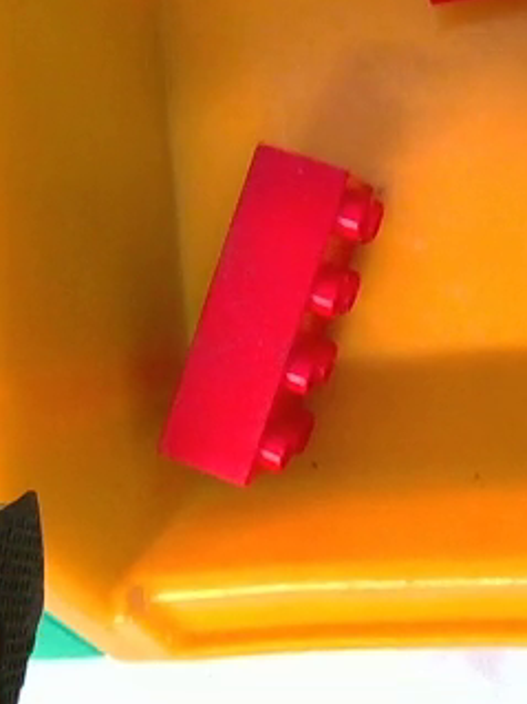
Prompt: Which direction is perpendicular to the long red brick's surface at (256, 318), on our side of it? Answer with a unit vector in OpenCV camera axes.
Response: x=-0.28, y=0.08, z=-0.96

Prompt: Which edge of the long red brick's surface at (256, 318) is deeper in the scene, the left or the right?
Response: Left.

